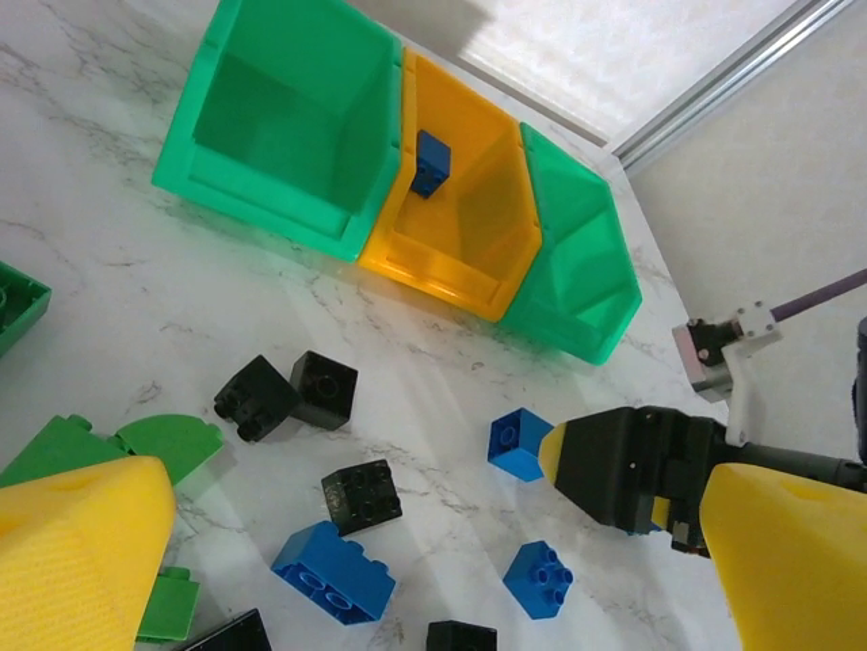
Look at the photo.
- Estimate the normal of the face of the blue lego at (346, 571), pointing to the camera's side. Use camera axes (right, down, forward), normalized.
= (0.58, -0.46, -0.67)
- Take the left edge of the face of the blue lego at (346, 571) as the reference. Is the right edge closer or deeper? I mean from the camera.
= deeper
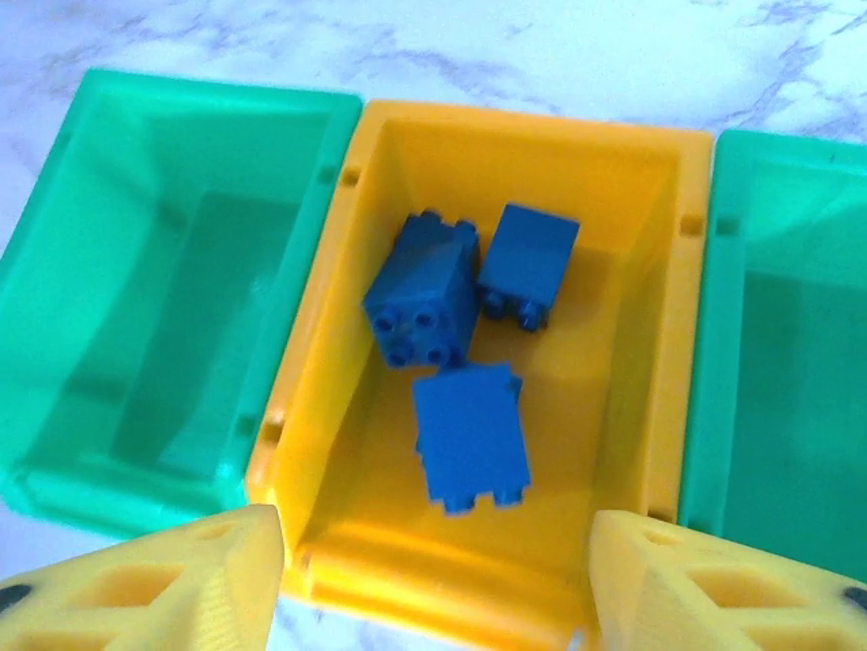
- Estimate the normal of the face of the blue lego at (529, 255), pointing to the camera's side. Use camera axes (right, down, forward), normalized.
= (-0.11, -0.28, -0.95)
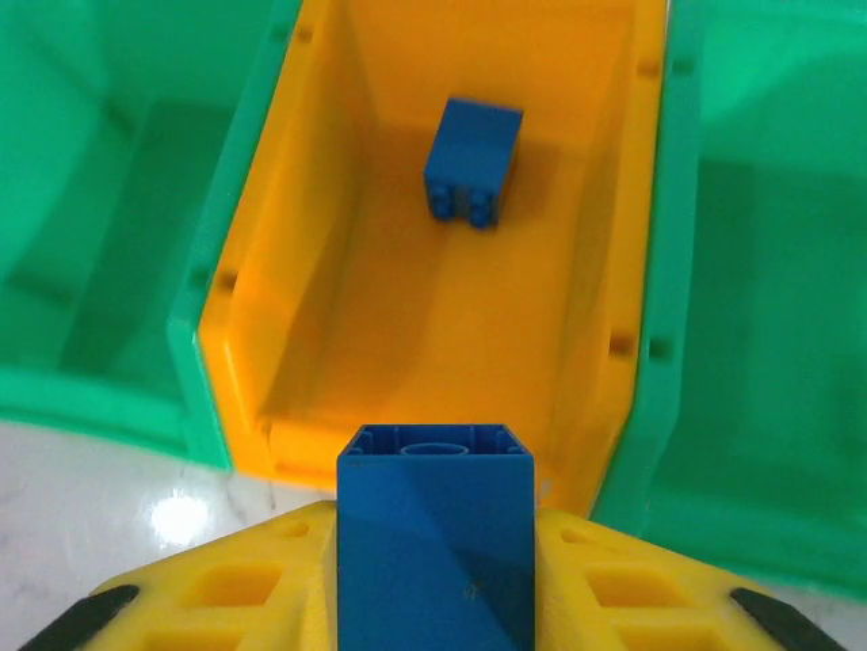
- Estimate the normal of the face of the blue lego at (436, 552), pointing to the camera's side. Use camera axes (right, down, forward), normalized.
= (0.00, -0.10, -0.99)
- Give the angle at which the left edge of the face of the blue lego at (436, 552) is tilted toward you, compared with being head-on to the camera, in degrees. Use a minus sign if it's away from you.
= 1
